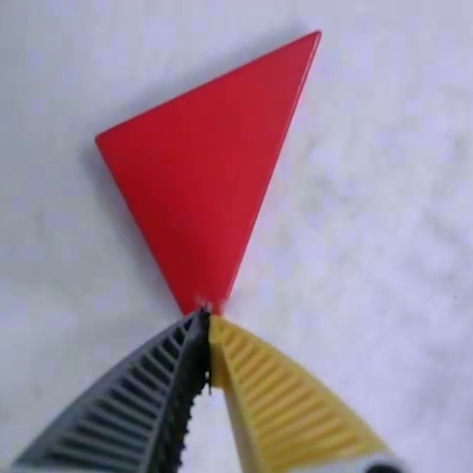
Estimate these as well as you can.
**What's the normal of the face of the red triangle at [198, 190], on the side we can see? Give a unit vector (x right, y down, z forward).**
(-0.02, 0.09, -1.00)

